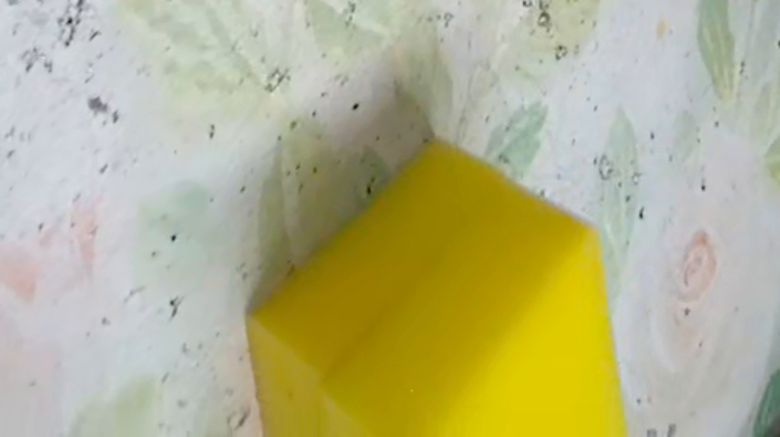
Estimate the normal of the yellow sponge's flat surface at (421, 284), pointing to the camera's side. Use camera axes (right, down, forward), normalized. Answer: [-0.18, -0.77, -0.61]
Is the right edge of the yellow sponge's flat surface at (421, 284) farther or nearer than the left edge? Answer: nearer
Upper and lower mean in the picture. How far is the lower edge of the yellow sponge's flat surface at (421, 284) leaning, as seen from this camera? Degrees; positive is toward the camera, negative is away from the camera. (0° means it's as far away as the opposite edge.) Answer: 49
